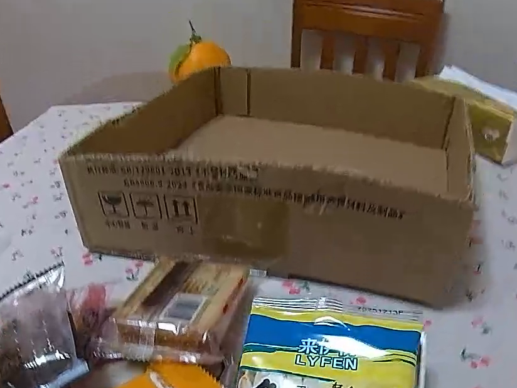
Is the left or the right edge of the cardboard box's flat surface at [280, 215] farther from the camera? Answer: Left.
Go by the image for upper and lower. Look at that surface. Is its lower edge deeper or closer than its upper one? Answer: Deeper.
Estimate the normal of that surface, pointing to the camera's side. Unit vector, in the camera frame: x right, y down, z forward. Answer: [-0.29, 0.48, -0.83]
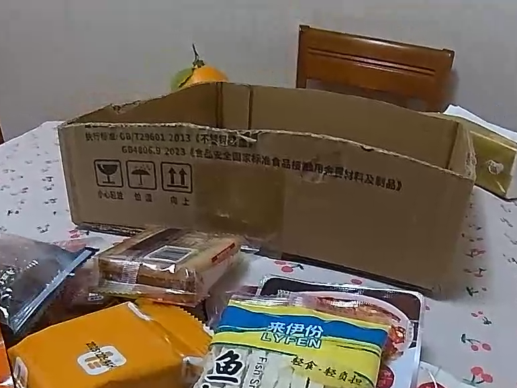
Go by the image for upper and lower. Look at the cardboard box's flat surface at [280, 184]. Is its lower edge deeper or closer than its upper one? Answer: Deeper.
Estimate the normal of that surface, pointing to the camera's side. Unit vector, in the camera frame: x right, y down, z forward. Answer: [-0.31, 0.33, -0.89]
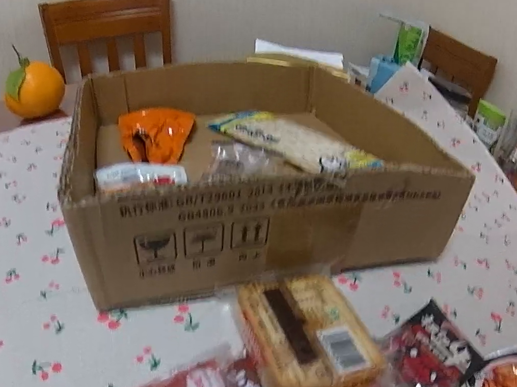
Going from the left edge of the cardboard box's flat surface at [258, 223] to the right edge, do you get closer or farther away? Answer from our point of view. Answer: Farther away.
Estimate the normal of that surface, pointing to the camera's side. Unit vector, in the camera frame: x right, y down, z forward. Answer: [0.34, 0.55, -0.76]
